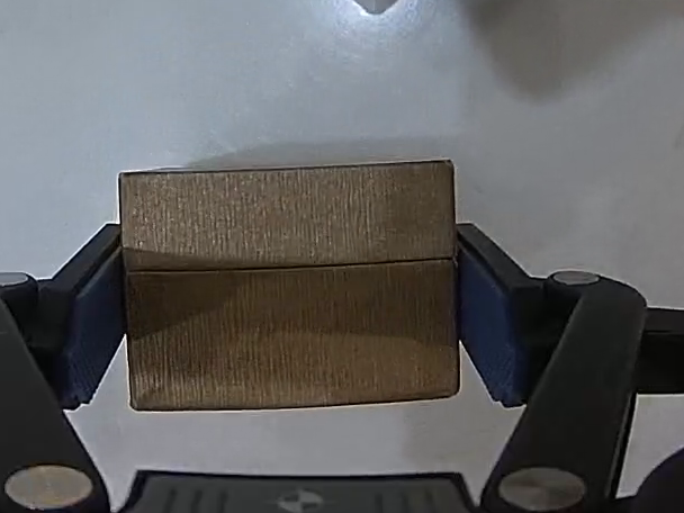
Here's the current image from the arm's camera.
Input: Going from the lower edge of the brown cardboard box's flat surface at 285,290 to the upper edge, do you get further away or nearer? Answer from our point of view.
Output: nearer
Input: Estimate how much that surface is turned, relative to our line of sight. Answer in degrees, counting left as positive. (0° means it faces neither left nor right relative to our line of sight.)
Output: 4
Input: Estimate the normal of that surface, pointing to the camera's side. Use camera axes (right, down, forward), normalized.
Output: [-0.01, 0.14, -0.99]
